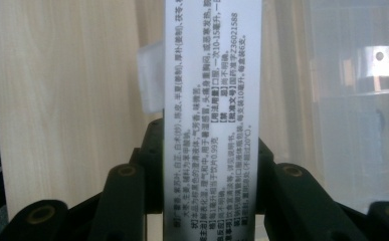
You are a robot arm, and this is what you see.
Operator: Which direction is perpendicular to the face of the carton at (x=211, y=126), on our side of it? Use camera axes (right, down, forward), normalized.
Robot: [0.10, 0.09, -0.99]
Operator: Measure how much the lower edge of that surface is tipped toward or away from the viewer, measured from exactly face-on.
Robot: away from the viewer by 7 degrees
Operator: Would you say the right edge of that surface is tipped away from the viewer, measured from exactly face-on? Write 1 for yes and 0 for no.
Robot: 1
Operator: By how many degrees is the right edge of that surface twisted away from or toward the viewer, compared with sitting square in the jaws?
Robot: away from the viewer by 1 degree
